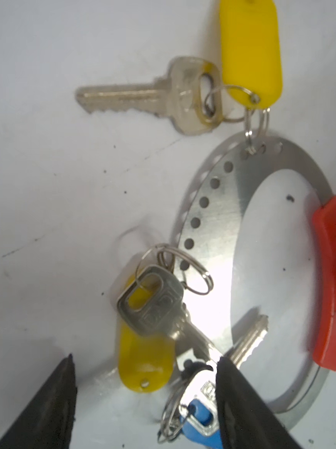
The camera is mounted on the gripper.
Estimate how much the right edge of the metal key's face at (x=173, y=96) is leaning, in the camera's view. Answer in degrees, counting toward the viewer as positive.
-23
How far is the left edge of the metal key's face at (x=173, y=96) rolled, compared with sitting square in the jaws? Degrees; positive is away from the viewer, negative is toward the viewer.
-16
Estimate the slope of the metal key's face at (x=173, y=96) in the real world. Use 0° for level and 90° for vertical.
0°
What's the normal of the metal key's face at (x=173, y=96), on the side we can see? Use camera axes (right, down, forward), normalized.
x=0.36, y=0.13, z=-0.92
